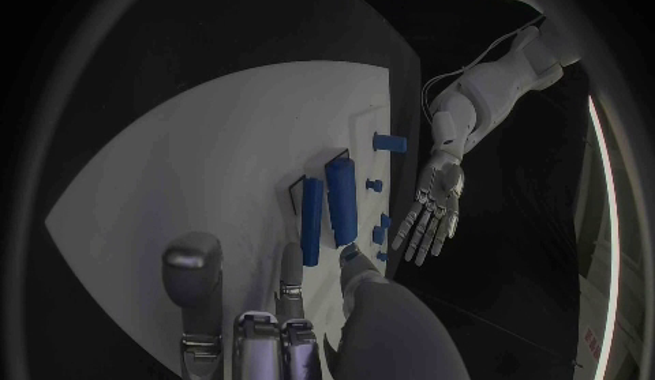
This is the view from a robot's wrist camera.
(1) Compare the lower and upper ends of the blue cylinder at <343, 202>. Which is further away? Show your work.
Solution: Ends: upper <339, 158>; lower <346, 244>
Axis, lower to upper (right, down, forward): [-0.14, -0.93, -0.33]
Result: Lower
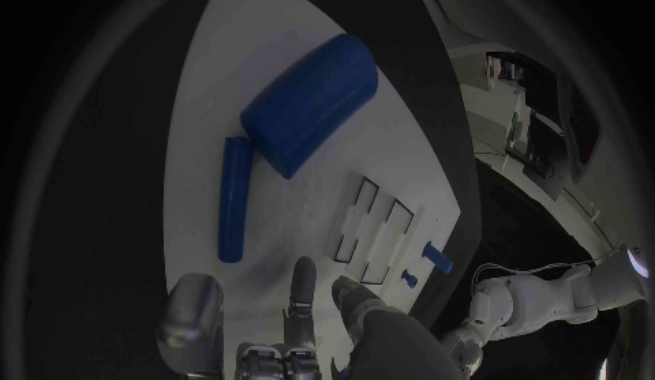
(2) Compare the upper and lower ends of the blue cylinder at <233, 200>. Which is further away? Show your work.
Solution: Ends: upper <240, 137>; lower <230, 262>
Axis, lower to upper (right, down, forward): [0.29, -0.95, -0.08]
Result: Lower
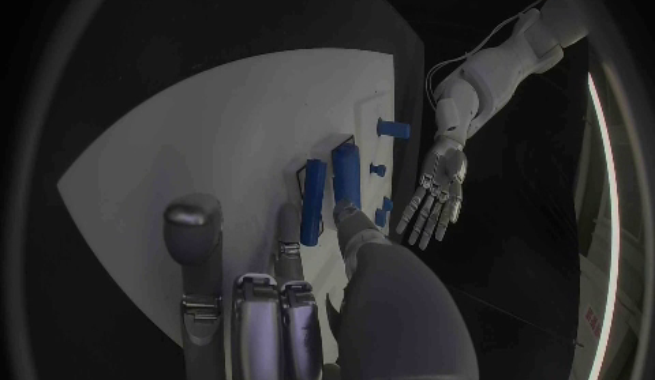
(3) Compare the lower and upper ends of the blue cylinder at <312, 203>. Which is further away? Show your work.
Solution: Ends: upper <317, 160>; lower <307, 246>
Axis, lower to upper (right, down, forward): [0.16, -0.97, -0.20]
Result: Lower
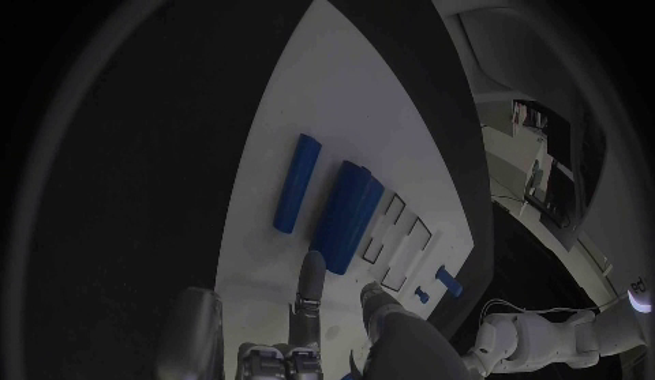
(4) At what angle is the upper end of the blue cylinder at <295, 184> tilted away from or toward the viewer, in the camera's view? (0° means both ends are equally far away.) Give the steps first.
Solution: Ends: upper <311, 137>; lower <282, 231>
Axis, lower to upper (right, down, forward): [0.40, -0.91, -0.07]
Result: 7 degrees toward
